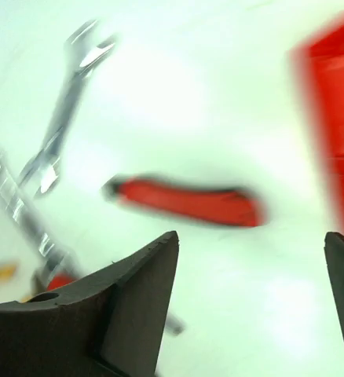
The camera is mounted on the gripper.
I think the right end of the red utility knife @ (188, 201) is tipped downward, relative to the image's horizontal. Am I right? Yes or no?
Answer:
yes
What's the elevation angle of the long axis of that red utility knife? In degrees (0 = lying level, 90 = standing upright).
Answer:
4°
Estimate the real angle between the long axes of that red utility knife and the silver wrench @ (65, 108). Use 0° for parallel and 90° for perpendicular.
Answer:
77°
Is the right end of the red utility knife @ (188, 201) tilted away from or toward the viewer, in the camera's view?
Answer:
toward the viewer
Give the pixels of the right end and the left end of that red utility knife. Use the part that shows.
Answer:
(263, 215) and (104, 185)
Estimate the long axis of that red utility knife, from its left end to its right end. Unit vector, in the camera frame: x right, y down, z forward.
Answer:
[0.93, 0.17, -0.31]
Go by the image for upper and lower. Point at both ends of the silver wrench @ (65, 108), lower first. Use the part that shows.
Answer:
(34, 194) and (97, 21)
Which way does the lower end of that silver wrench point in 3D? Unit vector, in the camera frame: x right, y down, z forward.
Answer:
[-0.36, 0.92, 0.18]
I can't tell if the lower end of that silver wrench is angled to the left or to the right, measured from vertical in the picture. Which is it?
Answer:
to the left
